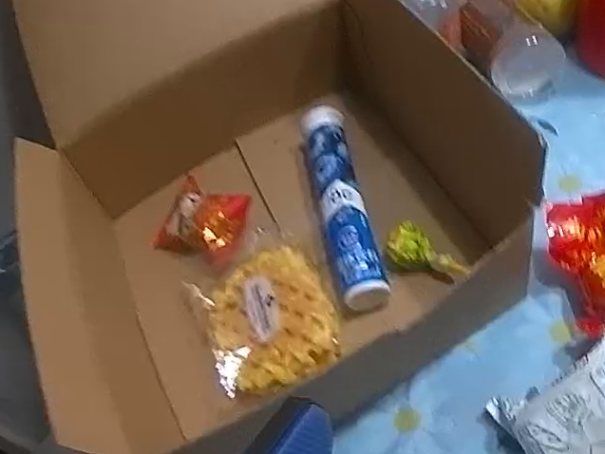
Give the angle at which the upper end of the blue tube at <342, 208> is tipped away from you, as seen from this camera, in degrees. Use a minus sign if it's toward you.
36
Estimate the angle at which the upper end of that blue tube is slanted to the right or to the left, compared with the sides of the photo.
15 degrees to the left
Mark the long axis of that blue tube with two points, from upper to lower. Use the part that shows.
<317, 106> and <371, 310>
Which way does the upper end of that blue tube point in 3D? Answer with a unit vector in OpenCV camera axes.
(-0.19, -0.80, 0.57)
